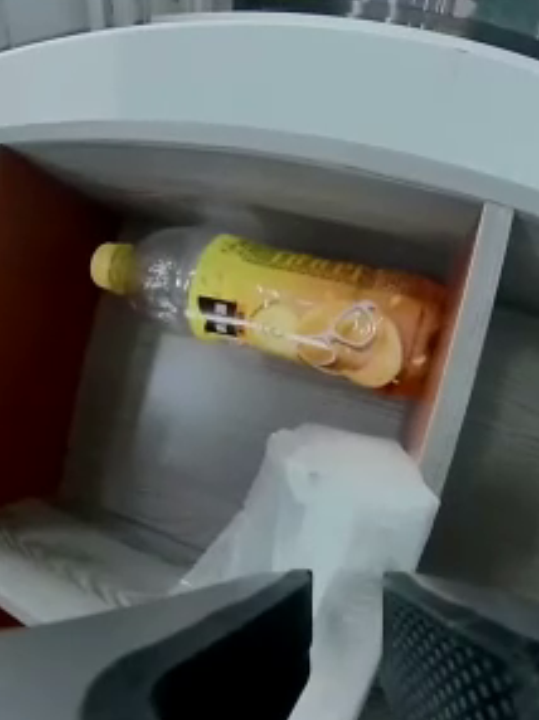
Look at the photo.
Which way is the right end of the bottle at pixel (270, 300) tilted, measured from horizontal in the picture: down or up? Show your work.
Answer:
Ends: right (433, 347); left (92, 257)
Result: down
